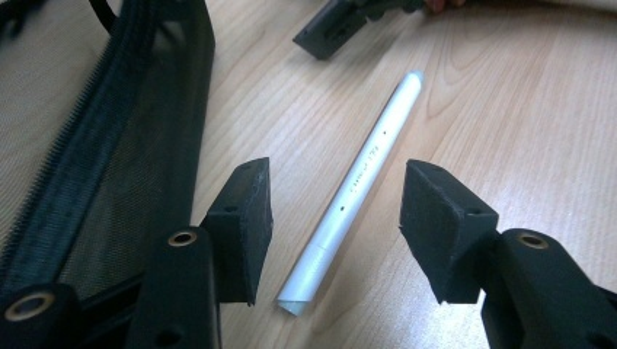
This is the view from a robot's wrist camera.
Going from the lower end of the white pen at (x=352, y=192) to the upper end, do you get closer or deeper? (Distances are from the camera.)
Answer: Deeper
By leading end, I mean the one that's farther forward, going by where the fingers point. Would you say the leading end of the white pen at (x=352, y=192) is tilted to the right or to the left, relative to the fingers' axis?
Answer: Right
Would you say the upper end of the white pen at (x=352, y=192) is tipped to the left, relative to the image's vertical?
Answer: No
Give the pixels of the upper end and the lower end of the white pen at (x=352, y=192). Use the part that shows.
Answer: (x=418, y=71) and (x=287, y=310)
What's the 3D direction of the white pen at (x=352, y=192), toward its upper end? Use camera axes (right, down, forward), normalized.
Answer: (0.49, -0.76, 0.43)
